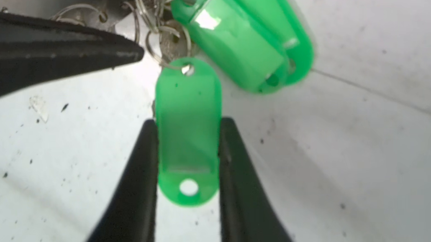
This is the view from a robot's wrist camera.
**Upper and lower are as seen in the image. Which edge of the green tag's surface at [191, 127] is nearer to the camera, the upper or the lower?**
upper

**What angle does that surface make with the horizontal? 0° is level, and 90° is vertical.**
16°

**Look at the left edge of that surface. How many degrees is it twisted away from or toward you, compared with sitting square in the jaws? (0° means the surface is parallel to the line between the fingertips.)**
3° away

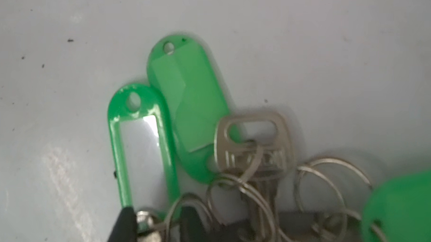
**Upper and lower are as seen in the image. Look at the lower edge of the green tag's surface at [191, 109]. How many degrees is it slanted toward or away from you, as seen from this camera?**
5° away

